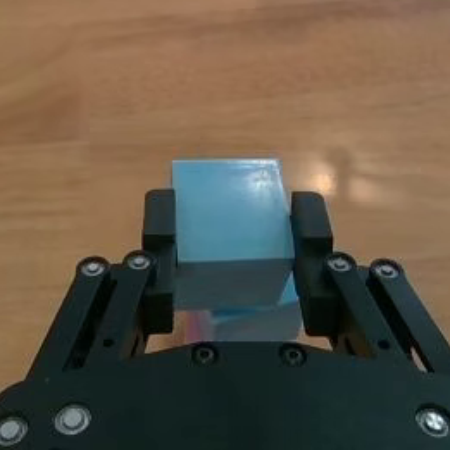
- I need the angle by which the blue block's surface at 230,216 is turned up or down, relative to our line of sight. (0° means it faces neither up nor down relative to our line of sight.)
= 37 degrees up
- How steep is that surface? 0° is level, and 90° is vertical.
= 7 degrees
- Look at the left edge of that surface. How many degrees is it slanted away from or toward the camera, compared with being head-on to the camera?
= 4 degrees toward
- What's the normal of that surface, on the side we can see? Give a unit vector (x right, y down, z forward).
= x=0.05, y=-0.59, z=-0.81
